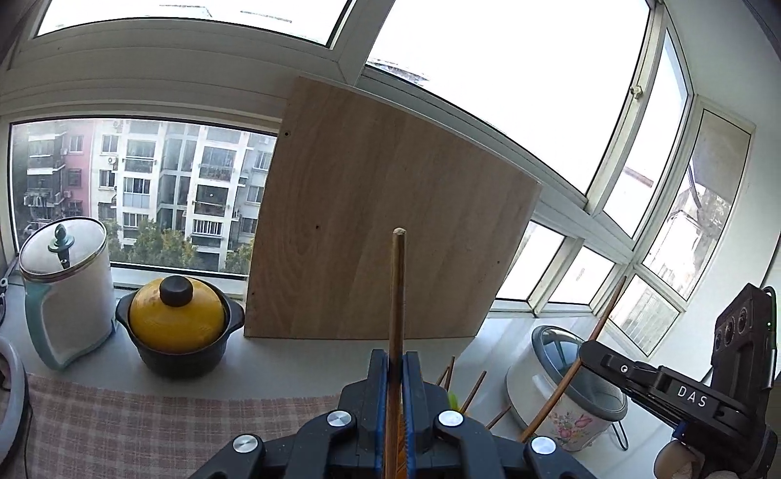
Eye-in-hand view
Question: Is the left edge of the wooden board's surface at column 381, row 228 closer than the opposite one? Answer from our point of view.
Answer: Yes.

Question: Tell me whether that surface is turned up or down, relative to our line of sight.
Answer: Down.

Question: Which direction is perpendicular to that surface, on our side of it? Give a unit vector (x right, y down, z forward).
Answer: x=0.43, y=0.36, z=-0.83

